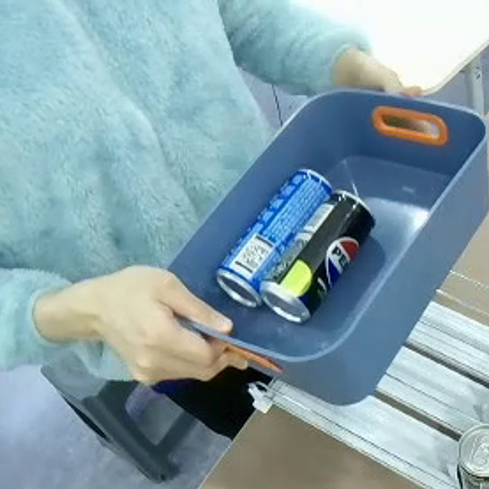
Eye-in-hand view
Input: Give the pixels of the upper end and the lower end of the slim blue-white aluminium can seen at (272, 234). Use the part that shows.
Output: (318, 174) and (228, 295)
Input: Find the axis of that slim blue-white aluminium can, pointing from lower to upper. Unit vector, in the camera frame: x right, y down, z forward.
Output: x=0.56, y=-0.76, z=0.32
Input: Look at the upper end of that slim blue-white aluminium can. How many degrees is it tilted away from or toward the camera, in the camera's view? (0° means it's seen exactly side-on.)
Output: away by 21 degrees
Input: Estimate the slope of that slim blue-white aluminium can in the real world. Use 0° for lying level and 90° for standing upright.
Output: 5 degrees
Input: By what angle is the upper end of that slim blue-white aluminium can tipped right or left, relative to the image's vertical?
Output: right by 37 degrees
